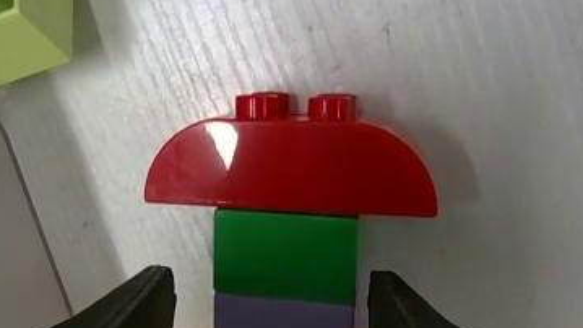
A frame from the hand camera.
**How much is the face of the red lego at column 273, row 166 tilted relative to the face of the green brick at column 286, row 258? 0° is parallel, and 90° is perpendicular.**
2°.

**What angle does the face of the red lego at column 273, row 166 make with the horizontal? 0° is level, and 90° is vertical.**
3°.

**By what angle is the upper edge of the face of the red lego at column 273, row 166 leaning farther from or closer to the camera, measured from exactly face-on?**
6° closer.

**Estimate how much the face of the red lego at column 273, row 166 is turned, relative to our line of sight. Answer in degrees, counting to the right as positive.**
-10

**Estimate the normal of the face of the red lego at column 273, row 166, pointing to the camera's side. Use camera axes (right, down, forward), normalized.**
(-0.15, 0.10, -0.98)

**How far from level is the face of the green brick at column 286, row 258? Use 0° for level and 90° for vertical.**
5°.

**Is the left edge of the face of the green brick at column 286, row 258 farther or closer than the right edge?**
Farther.

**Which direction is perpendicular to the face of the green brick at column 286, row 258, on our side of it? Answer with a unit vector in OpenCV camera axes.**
(-0.16, 0.06, -0.99)

